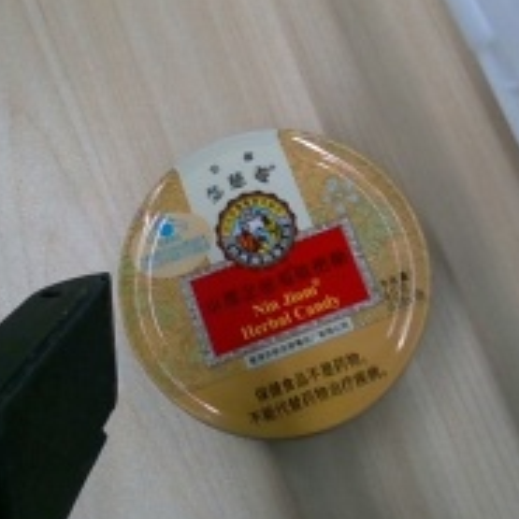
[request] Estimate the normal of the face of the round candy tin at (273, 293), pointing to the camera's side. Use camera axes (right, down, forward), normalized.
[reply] x=-0.06, y=-0.21, z=-0.98
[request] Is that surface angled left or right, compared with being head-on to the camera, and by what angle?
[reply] left by 2°
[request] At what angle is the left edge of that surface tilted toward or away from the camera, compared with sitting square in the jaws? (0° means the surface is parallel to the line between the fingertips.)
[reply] away by 2°
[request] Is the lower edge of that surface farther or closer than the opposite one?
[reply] closer
